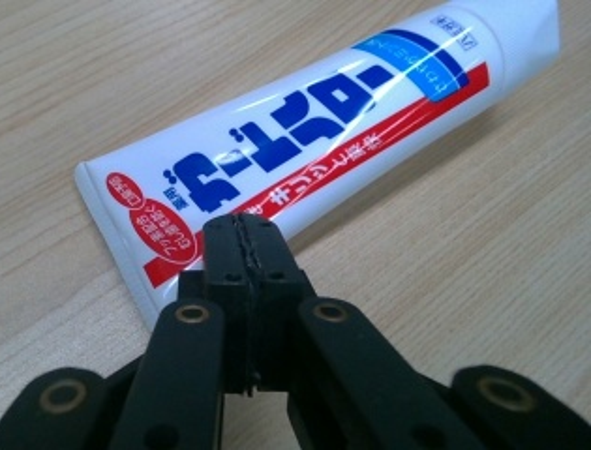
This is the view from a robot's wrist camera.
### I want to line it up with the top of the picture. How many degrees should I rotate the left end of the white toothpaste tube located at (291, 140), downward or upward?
Turn it 25° up

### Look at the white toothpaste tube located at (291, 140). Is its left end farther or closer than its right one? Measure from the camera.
Closer

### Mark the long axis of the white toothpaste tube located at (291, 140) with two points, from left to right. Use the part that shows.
(99, 230) and (561, 15)

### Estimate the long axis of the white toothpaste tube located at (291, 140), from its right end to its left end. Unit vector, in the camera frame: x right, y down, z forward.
[-0.85, 0.43, -0.31]

